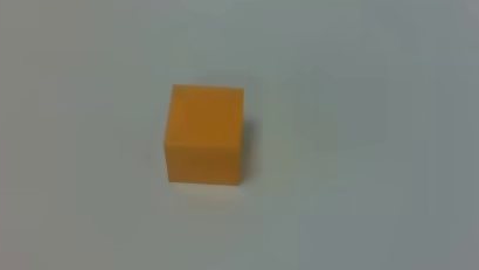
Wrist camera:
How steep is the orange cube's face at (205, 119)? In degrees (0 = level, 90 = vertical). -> 0°
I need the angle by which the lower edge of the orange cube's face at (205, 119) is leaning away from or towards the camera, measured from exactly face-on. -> Towards by 37°
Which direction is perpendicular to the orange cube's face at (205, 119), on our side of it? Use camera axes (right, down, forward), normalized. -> [0.02, -0.59, -0.81]
